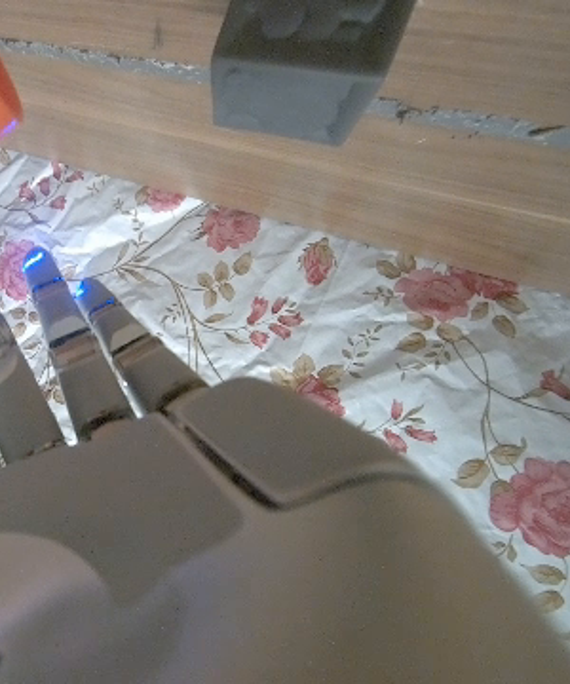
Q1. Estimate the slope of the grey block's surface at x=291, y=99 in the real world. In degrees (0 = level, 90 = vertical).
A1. 2°

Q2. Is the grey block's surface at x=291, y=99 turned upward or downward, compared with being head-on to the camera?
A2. Downward

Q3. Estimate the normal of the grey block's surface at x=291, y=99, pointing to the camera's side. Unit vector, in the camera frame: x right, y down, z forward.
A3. x=-0.31, y=0.95, z=-0.06

